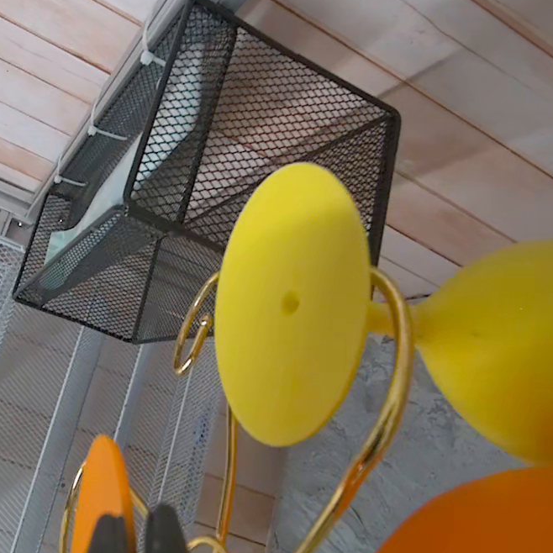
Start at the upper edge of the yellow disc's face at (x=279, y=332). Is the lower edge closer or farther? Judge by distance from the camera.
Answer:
Closer
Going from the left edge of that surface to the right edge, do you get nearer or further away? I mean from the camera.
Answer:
Nearer
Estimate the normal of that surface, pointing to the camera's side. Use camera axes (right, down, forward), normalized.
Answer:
[-0.79, -0.27, -0.55]
